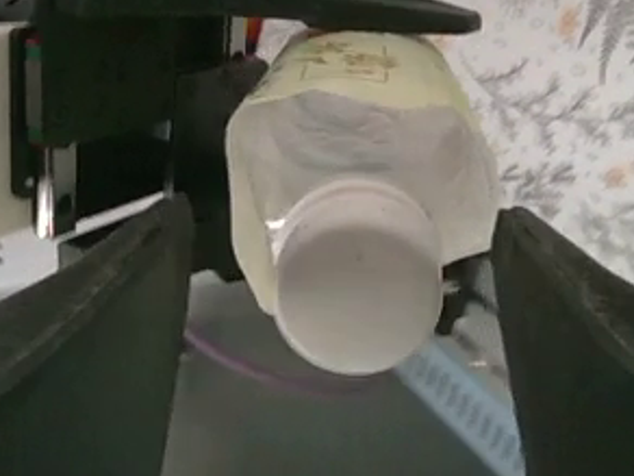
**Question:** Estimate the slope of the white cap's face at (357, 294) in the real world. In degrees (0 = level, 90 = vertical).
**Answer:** 59 degrees

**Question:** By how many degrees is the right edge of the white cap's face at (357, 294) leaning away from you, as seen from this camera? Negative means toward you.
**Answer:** 3

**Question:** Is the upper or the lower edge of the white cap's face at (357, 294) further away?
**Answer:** lower

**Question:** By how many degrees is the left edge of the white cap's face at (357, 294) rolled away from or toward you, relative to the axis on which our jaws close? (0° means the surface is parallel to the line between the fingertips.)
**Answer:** toward by 2 degrees

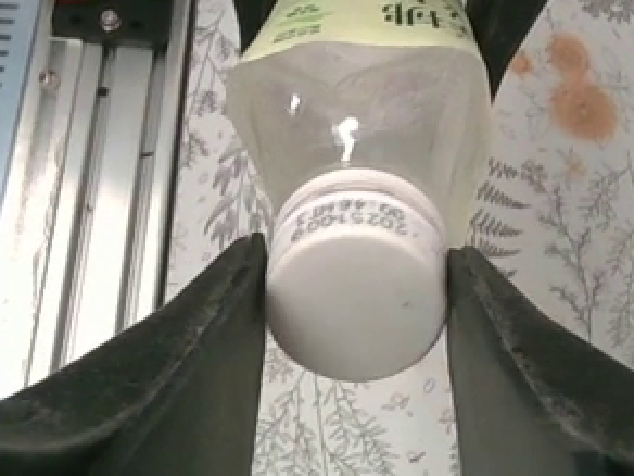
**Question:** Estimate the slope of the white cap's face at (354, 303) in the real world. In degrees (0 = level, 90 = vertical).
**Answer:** 49 degrees

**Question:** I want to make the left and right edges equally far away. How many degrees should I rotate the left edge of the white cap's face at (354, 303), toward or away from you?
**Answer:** turn it toward me by 3 degrees

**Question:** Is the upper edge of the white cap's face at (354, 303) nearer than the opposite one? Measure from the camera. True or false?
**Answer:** true

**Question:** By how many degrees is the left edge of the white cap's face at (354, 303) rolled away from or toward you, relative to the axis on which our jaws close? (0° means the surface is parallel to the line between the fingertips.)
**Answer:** away by 2 degrees

